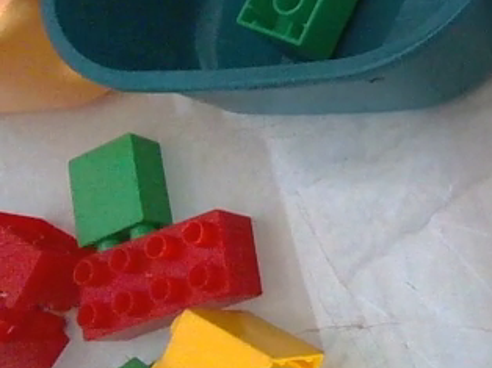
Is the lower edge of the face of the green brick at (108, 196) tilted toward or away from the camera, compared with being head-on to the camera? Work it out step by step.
Normal (right, down, forward): x=-0.58, y=-0.21, z=-0.78
Result: toward the camera
